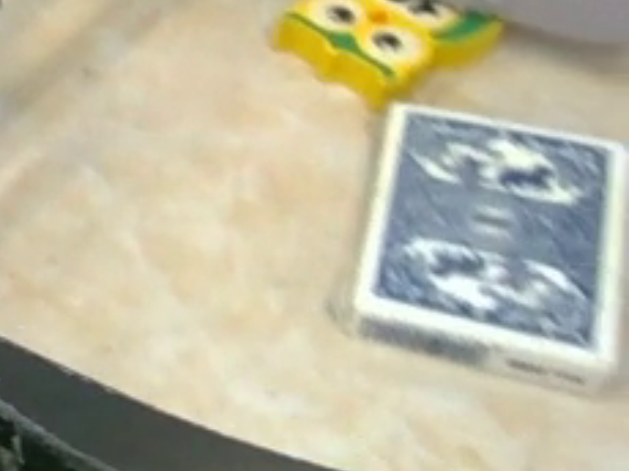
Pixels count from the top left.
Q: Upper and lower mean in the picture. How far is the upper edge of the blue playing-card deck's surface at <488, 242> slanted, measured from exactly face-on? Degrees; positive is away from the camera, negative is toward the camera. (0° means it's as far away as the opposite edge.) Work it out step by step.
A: Normal (right, down, forward): [0.16, -0.53, -0.83]
Result: 33
